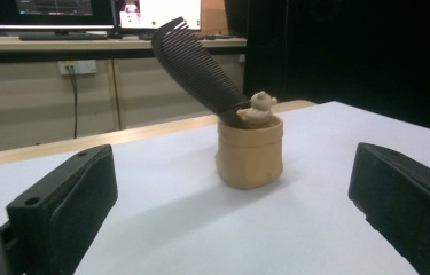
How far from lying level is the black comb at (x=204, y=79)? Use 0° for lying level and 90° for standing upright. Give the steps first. Ends: lower (x=246, y=125); upper (x=158, y=29)
Axis, upper to lower (right, down, forward): [0.59, 0.53, 0.62]
Up: [0.05, -0.90, -0.43]
Result: 45 degrees
